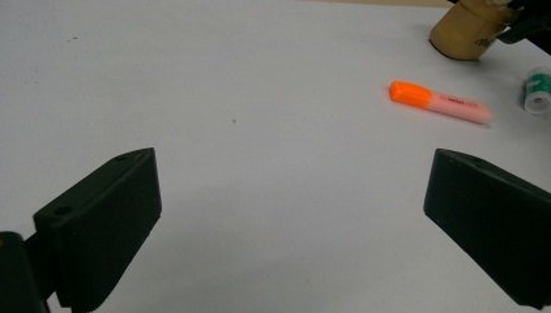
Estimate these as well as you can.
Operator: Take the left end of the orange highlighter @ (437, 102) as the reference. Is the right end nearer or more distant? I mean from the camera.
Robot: More distant.
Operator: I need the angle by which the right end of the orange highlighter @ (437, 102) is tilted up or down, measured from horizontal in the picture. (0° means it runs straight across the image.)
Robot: 16° down.
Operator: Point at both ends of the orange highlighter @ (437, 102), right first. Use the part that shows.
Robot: (492, 117) and (388, 88)
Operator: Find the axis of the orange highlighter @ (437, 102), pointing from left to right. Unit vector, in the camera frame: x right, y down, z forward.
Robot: (0.97, 0.24, 0.09)
